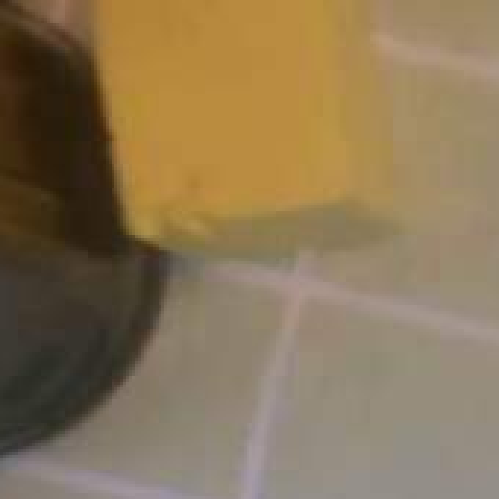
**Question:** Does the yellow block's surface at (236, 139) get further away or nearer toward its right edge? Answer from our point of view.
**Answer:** nearer

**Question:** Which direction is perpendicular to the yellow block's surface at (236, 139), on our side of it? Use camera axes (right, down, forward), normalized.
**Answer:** (-0.25, -0.07, -0.97)

